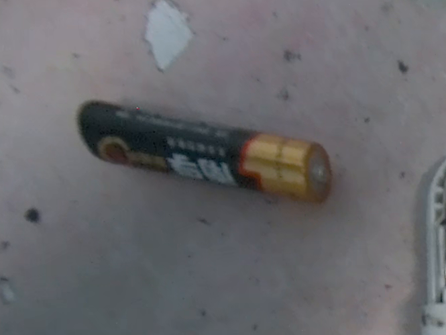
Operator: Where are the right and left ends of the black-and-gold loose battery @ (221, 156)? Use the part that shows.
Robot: (331, 178) and (77, 128)
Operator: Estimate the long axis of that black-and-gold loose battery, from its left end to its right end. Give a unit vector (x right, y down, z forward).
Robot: (0.80, 0.06, -0.60)
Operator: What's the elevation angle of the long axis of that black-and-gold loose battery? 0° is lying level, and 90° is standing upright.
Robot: 0°
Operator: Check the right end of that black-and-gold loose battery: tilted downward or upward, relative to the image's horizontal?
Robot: downward
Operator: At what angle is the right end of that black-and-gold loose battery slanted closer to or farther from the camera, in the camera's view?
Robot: 38° closer to the camera
